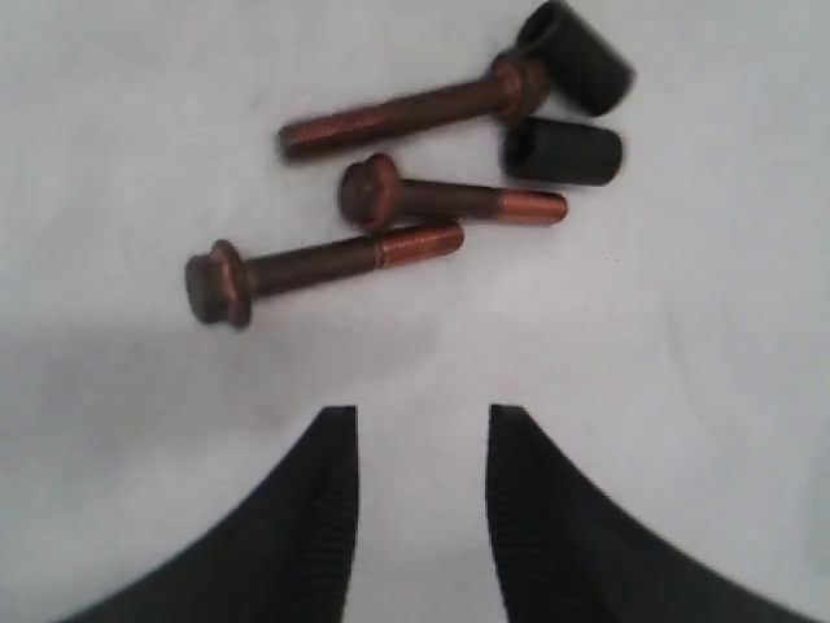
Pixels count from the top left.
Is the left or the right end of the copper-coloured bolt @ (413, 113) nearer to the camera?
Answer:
The left end
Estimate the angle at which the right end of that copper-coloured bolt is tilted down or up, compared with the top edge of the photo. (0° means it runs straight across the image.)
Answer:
14 degrees up
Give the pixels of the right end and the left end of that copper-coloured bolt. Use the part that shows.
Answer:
(549, 79) and (281, 146)
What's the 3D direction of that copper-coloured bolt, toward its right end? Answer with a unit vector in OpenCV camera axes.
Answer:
x=0.88, y=-0.33, z=0.35
